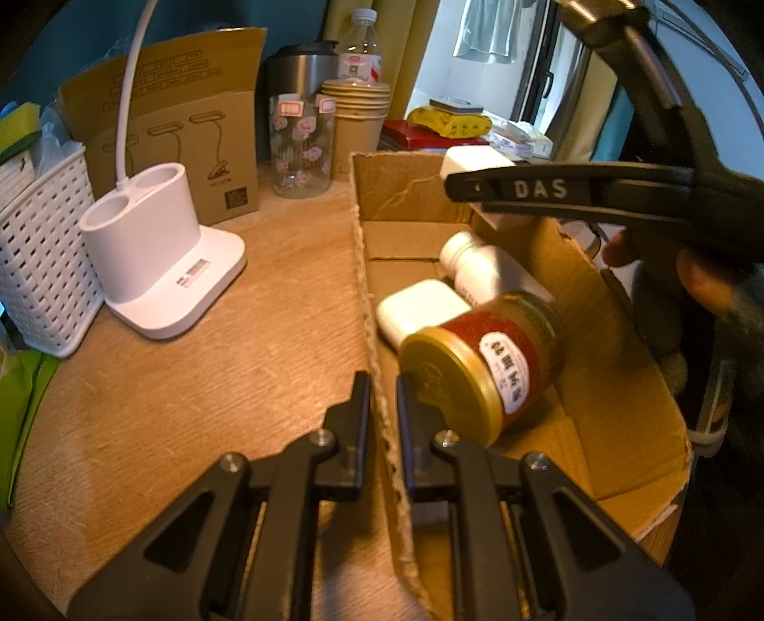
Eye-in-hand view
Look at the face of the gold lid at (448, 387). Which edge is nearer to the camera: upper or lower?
upper

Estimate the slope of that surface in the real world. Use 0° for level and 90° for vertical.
83 degrees

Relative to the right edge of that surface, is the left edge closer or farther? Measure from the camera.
farther

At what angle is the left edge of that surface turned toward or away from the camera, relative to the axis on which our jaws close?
52 degrees away

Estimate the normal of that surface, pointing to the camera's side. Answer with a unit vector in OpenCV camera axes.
[-0.78, 0.27, -0.56]

